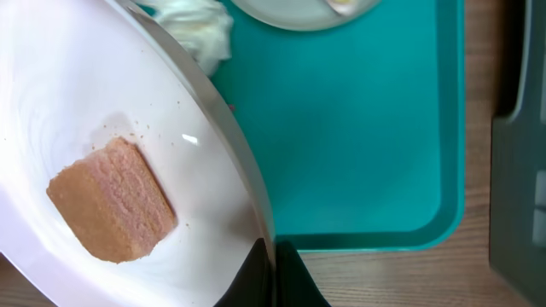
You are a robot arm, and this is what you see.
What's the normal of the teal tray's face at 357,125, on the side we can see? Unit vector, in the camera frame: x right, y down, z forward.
(-0.21, 0.21, -0.95)
